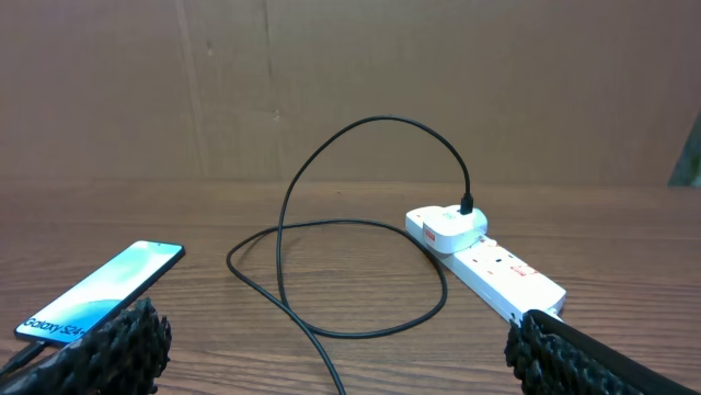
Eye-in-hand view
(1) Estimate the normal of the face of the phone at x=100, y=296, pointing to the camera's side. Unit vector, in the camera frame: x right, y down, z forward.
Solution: x=-0.04, y=-0.90, z=-0.44
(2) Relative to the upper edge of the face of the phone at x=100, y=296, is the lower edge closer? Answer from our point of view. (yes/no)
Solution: yes
